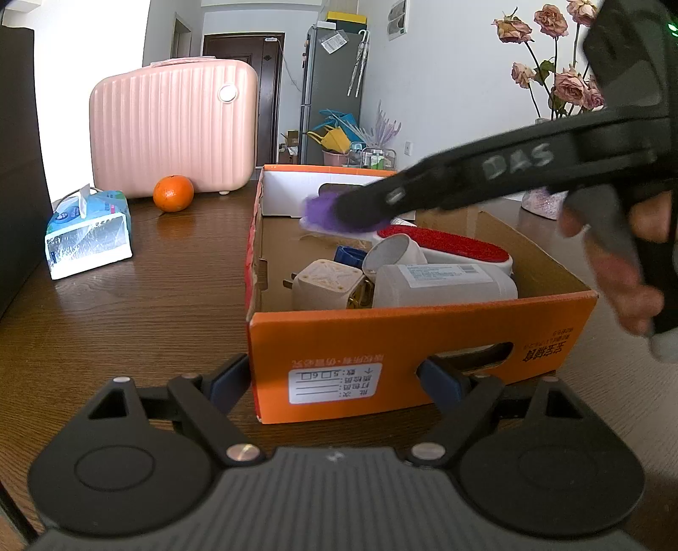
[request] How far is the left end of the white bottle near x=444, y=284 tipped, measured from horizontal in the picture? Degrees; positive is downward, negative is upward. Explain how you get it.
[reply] Ends: left x=371, y=288; right x=517, y=280
Result: 3
